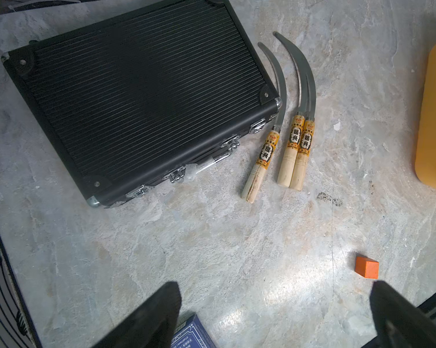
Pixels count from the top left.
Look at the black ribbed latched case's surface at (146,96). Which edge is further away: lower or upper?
Upper
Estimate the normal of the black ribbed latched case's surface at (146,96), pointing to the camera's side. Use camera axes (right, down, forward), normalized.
x=-0.05, y=-0.09, z=-0.99
